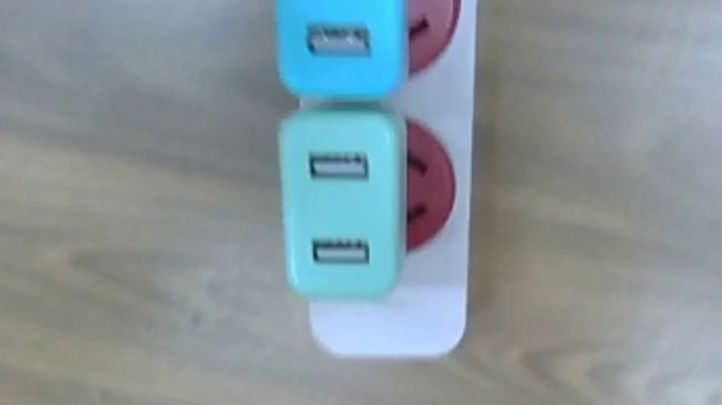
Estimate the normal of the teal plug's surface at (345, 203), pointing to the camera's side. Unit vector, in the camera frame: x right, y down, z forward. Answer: x=-0.06, y=0.13, z=-0.99
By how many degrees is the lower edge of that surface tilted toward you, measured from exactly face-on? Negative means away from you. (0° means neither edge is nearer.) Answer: -7
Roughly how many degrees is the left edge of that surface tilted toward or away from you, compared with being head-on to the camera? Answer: 5° away.
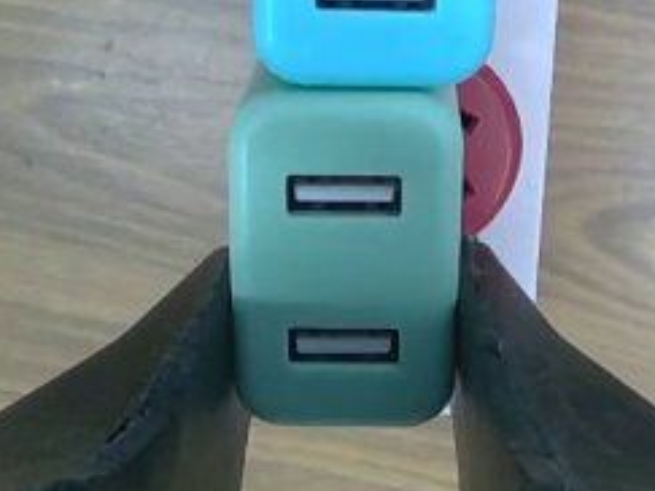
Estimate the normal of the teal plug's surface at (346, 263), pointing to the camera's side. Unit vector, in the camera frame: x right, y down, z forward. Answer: x=-0.04, y=0.30, z=-0.95
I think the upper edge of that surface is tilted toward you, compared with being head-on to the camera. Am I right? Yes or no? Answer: Yes.
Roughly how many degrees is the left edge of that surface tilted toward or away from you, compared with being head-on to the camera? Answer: 1° away.
